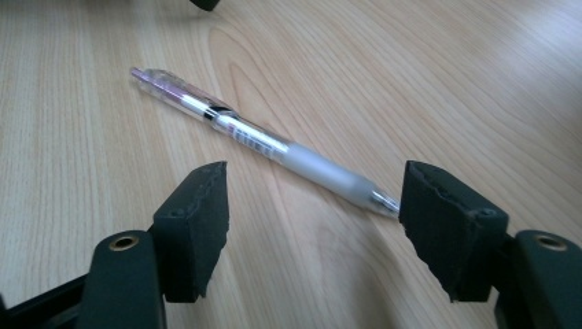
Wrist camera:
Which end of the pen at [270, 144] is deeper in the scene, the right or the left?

Left.

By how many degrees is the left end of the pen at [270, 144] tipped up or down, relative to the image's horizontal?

Up by 28°.

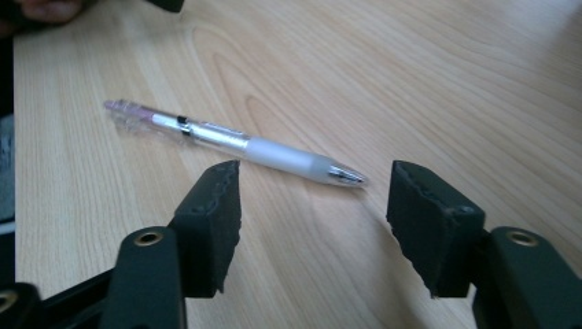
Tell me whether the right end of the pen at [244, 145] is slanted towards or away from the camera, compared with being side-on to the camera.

Towards.

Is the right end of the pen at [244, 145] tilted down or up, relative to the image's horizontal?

Down.

